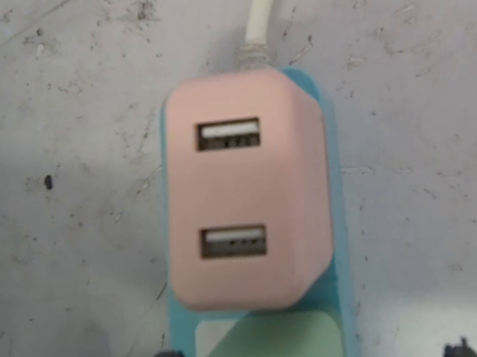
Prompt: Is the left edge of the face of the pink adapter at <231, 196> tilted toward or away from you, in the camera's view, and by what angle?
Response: 18° away

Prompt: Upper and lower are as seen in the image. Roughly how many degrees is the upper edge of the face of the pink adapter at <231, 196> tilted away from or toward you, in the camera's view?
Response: 4° toward

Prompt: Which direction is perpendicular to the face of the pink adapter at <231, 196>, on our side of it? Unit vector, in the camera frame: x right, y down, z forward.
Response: x=-0.29, y=0.03, z=-0.96

